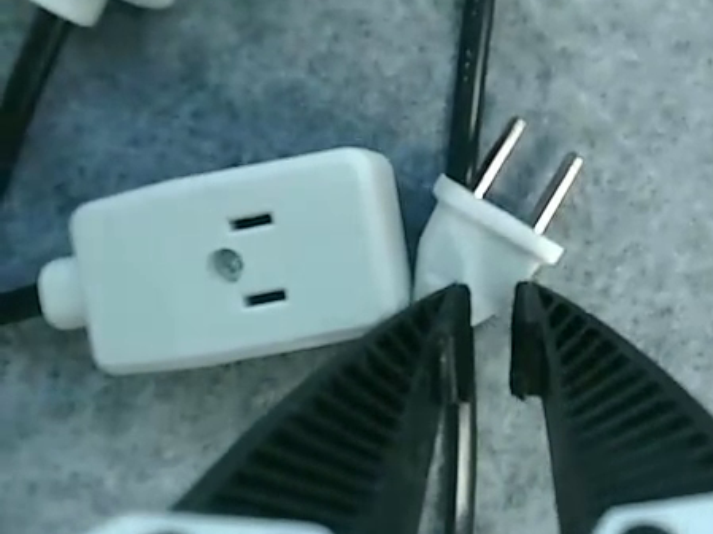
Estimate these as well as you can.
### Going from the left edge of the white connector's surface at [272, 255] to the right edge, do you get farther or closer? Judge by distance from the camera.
Closer.

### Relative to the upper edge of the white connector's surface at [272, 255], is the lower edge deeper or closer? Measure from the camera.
Deeper.

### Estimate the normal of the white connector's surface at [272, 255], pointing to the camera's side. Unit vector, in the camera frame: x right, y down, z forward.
(-0.16, 0.20, -0.97)

